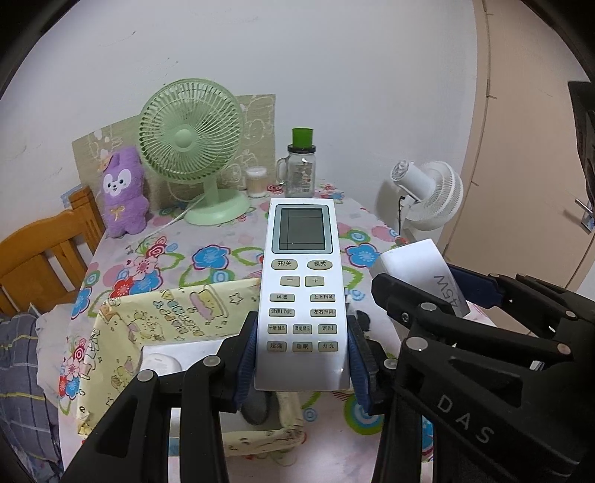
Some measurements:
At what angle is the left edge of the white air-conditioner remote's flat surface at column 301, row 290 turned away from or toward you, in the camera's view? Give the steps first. Normal (right, down, forward): x=0.02, y=-0.60, z=-0.80
Result: toward by 2 degrees
